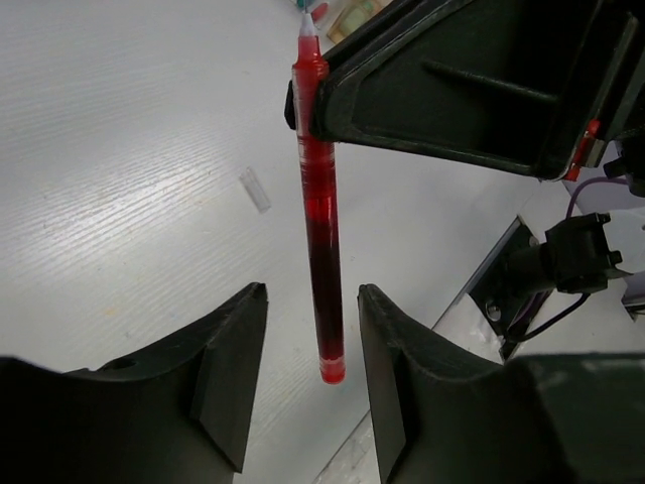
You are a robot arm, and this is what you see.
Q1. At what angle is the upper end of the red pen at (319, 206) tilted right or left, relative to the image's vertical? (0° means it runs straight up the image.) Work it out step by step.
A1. Ends: upper (301, 13); lower (335, 383)
Result: Left by 5 degrees.

